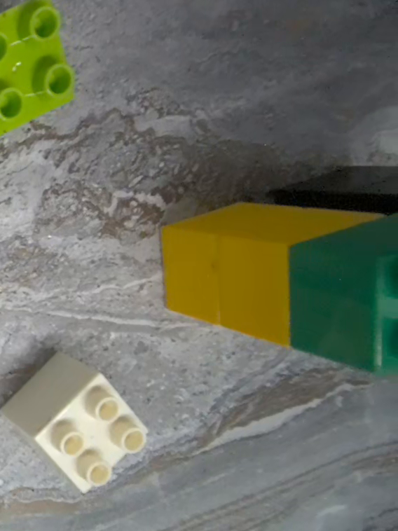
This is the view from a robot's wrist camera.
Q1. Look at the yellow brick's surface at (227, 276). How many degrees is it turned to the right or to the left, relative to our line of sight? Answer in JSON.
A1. {"direction": "left", "degrees": 47}

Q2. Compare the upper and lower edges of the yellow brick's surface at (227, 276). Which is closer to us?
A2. The upper edge.

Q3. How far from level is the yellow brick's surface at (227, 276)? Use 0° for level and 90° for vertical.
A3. 84 deg.

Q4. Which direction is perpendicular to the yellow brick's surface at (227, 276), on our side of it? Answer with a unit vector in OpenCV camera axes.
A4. x=-0.73, y=0.22, z=-0.64

